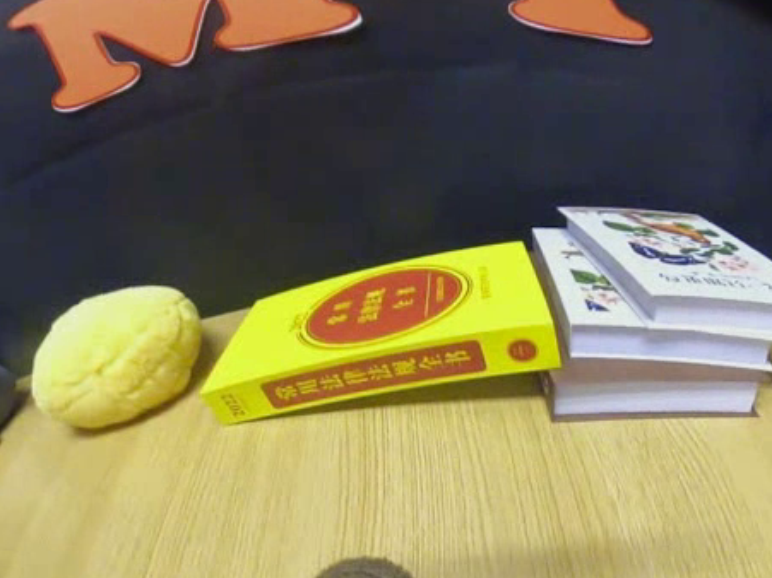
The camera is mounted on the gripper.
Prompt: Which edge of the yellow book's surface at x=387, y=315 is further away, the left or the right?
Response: The left edge.

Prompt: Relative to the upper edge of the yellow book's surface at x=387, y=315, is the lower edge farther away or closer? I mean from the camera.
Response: Closer.

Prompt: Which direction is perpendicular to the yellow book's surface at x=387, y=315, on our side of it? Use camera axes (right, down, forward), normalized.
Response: (-0.34, -0.86, -0.38)

